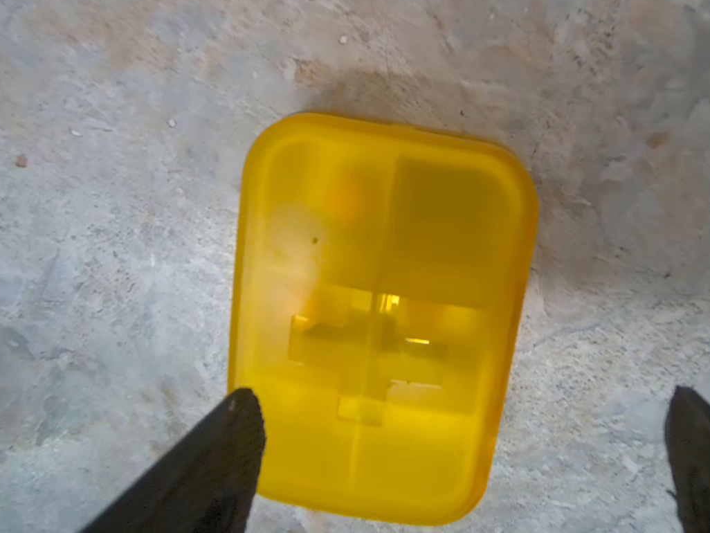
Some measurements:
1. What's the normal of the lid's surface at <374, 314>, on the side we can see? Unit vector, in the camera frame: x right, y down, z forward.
(-0.21, 0.38, -0.90)
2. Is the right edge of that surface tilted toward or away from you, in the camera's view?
toward
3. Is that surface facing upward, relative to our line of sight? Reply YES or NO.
NO
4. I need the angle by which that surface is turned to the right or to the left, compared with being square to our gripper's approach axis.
left by 1 deg
